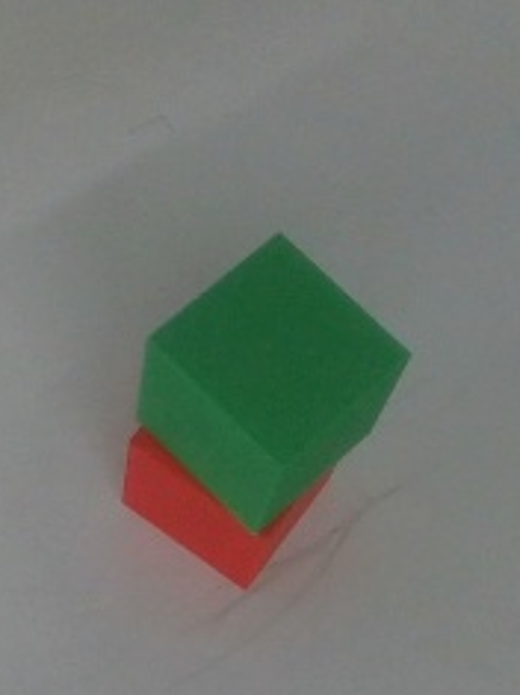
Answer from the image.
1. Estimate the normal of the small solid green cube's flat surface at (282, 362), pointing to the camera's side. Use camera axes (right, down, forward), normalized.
[0.13, -0.37, -0.92]
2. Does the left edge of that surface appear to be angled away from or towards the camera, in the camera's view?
towards
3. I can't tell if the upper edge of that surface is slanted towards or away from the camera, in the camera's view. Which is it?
away
